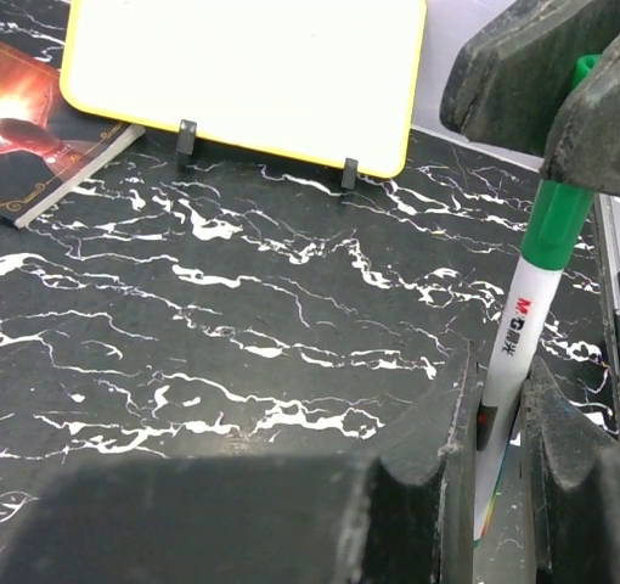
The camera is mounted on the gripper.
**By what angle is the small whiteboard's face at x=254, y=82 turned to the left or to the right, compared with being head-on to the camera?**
0 degrees.

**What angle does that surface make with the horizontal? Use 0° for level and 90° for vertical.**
34 degrees.

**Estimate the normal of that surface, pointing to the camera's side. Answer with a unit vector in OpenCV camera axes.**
x=0.06, y=0.00, z=-1.00

